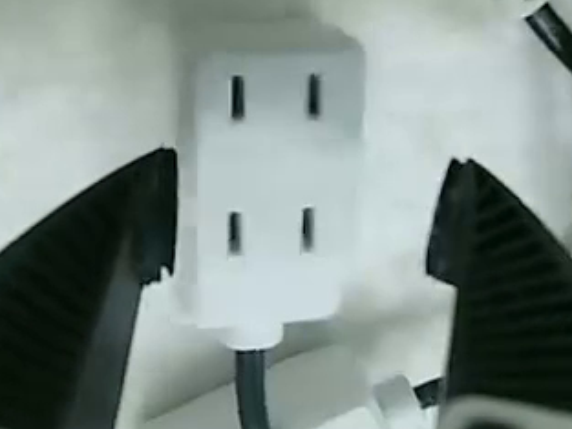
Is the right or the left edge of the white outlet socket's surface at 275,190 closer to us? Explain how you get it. Normal (right, down, forward): x=0.29, y=0.38, z=-0.88
Result: the left edge
